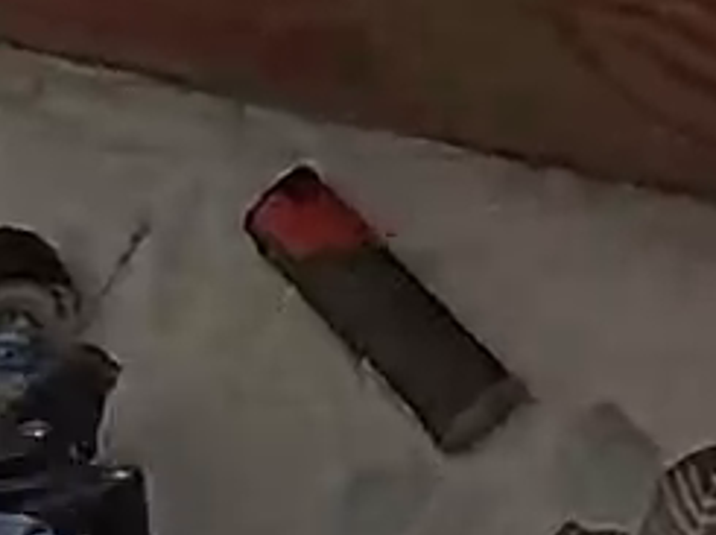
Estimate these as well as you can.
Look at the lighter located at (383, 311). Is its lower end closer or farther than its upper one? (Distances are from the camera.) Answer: closer
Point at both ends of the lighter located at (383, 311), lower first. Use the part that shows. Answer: (501, 430) and (266, 190)
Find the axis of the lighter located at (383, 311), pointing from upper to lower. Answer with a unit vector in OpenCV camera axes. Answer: x=0.57, y=0.58, z=-0.58
